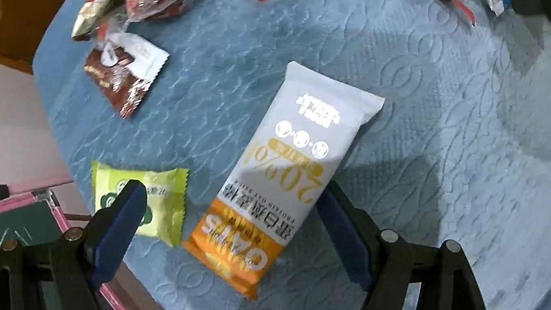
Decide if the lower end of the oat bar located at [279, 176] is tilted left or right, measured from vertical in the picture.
Left.
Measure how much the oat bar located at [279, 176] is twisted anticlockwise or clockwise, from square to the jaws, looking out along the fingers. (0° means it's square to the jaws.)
29° clockwise.
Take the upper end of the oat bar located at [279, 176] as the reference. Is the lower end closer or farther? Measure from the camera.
Farther.
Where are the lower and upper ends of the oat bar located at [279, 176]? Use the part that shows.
[212, 275] and [337, 70]
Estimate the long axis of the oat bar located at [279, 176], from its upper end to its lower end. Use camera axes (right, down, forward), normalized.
(-0.50, 0.86, 0.08)
